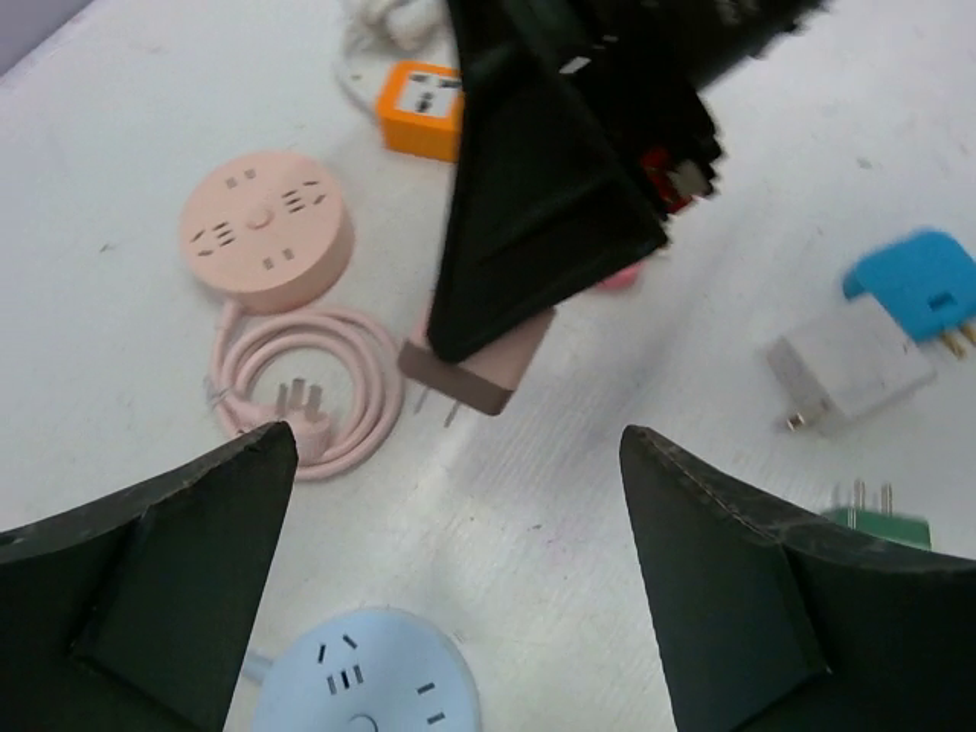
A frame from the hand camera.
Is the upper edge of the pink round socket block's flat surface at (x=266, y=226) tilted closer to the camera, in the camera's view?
no
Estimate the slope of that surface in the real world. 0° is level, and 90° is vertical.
0 degrees
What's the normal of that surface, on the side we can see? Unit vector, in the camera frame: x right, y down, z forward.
(-0.03, -0.35, -0.93)
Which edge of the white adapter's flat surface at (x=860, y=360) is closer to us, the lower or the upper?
lower
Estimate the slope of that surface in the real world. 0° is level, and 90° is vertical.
1 degree
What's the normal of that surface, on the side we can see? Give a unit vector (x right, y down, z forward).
(-0.04, -0.35, -0.94)
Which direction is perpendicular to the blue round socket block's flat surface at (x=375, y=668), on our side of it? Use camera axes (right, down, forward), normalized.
(-0.04, -0.37, -0.93)
